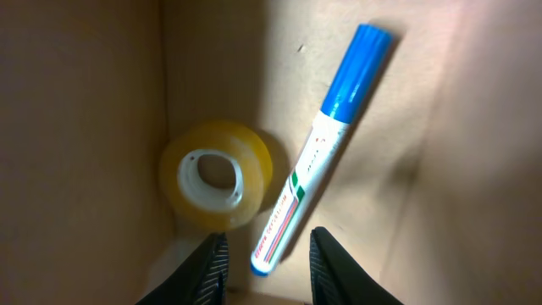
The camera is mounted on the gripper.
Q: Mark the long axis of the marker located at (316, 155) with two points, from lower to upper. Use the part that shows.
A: (255, 274) and (380, 29)
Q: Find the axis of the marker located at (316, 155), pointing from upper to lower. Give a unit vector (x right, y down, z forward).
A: x=-0.36, y=0.84, z=0.41
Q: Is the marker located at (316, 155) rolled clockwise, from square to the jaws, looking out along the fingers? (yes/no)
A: Yes.
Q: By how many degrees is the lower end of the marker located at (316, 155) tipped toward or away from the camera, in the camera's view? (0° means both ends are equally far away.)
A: Away by 26 deg.
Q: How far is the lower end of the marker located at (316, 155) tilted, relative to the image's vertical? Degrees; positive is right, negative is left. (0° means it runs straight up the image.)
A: -27
